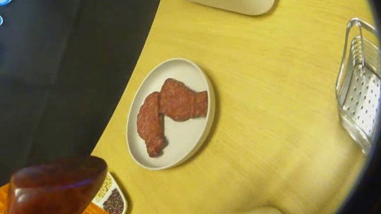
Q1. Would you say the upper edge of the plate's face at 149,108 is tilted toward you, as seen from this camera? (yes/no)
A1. No

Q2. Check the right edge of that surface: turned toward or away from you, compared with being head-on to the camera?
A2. Toward

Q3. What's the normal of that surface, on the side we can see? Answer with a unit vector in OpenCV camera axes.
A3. x=-0.58, y=-0.17, z=-0.79

